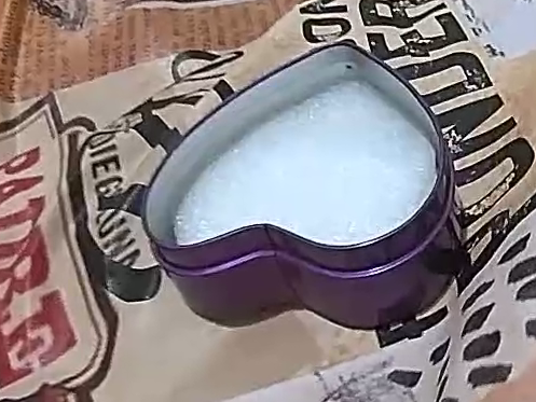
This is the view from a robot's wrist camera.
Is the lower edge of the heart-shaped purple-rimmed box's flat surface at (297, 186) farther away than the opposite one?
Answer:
No
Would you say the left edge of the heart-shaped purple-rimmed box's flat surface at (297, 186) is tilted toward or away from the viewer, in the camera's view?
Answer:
Away
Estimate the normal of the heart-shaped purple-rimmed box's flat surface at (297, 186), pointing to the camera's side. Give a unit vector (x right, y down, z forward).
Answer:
x=-0.33, y=-0.69, z=-0.64
